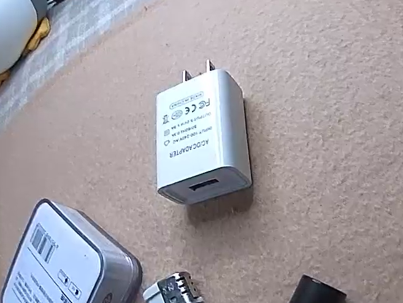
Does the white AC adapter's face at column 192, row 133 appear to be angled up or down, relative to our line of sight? up
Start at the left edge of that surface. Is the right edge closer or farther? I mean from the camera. closer
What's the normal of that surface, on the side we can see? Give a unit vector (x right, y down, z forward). (-0.50, -0.38, -0.77)
